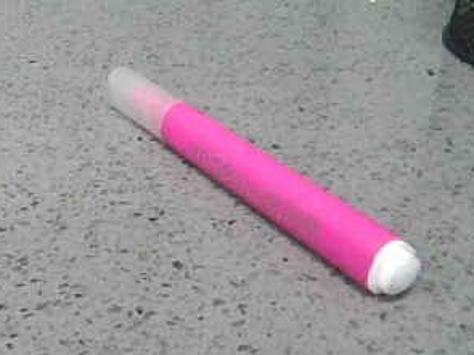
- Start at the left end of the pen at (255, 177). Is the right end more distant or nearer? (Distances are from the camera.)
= nearer
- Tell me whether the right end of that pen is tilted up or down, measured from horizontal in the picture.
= down
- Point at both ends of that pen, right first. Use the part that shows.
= (413, 282) and (108, 78)
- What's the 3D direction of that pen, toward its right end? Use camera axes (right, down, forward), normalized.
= [0.61, 0.43, -0.67]
